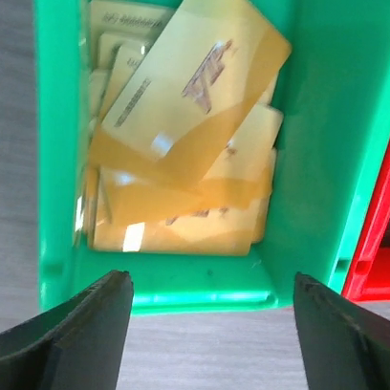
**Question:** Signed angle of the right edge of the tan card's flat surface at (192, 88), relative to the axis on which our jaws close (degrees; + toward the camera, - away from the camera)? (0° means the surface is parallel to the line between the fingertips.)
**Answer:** -17

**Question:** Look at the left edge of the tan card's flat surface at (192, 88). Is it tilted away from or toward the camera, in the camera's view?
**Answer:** Toward the camera.

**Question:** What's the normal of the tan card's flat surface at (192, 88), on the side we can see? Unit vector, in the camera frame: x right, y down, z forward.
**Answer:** [0.24, 0.16, -0.96]

